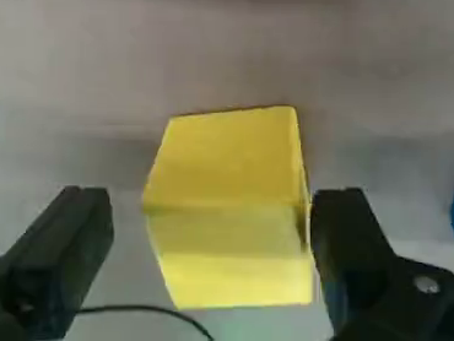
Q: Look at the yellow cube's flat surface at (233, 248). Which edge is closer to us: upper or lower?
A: The upper edge
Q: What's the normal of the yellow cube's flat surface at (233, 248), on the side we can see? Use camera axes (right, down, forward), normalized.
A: [-0.09, 0.65, -0.75]
